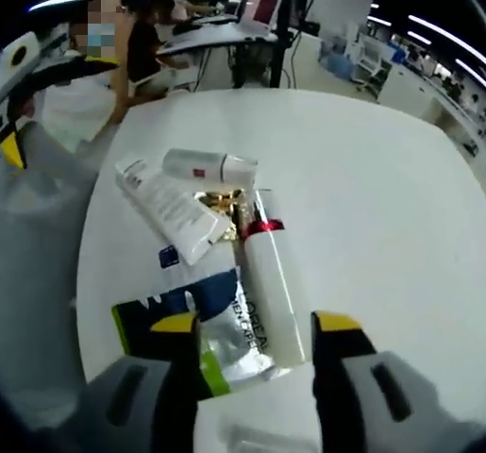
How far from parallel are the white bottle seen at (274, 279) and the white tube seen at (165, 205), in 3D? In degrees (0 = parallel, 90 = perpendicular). 38°.
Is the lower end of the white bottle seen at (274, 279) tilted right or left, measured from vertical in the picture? Right.
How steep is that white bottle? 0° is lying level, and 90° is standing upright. 4°.
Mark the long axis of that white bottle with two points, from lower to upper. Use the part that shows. (297, 365) and (251, 191)
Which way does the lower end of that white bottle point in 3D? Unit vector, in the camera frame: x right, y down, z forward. (0.21, 0.90, -0.38)
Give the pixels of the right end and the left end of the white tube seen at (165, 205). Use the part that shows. (212, 247) and (121, 160)
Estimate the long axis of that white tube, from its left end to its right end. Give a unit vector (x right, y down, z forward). (0.77, 0.61, -0.20)
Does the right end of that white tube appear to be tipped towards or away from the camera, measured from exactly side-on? Towards the camera.
